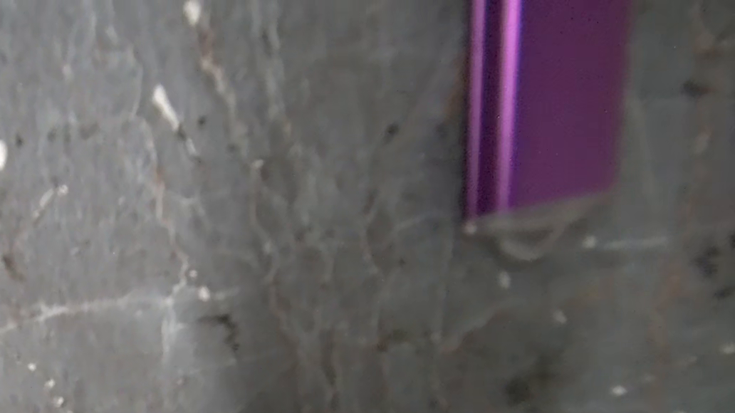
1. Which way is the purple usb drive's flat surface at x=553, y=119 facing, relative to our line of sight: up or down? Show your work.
Normal (right, down, forward): x=0.55, y=-0.09, z=-0.83
Result: up
